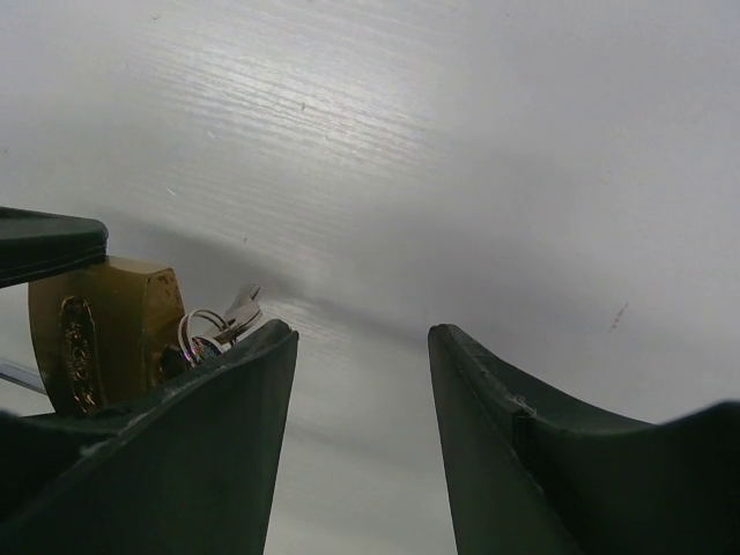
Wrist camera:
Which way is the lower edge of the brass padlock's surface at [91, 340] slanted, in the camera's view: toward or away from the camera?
Away.
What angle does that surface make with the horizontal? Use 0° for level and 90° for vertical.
17 degrees.
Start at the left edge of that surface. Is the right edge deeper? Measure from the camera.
Nope.
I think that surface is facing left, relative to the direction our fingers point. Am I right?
Yep.
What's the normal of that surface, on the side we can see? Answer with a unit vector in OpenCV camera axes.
(-0.31, 0.19, -0.93)
